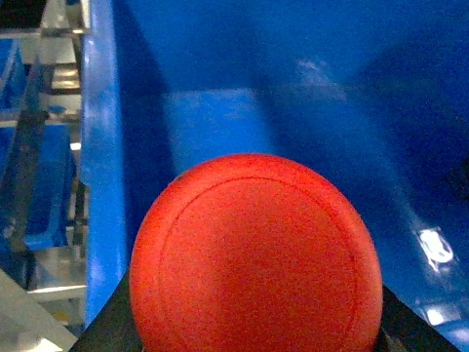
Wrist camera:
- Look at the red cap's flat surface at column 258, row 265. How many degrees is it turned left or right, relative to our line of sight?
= 10° right
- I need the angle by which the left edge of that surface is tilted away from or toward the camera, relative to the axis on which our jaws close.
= 3° toward
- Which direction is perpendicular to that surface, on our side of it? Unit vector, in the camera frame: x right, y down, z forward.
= (0.12, -0.09, -0.99)
